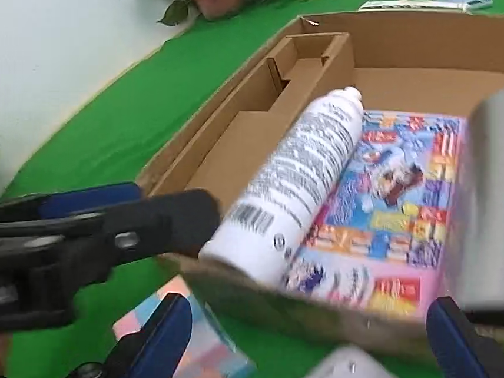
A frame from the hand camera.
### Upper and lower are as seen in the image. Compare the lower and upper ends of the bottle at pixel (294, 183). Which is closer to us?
lower

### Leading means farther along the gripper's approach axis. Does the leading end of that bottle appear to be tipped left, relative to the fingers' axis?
no

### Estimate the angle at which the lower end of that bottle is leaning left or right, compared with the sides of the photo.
32° left

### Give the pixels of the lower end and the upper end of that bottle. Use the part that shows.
(234, 279) and (354, 87)

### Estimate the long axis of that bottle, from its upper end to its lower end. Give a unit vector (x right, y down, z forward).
[-0.50, 0.72, -0.47]

